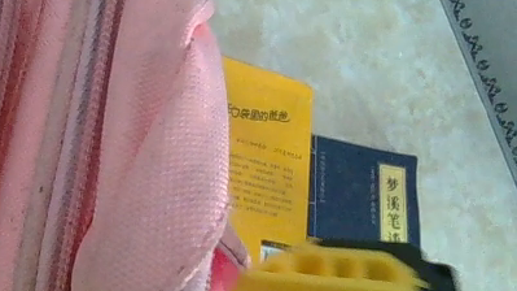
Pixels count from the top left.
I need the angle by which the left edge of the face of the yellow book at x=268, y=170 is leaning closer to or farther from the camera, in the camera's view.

39 degrees closer

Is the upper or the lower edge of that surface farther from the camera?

upper

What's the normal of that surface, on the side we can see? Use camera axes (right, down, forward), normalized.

(0.60, -0.22, -0.77)

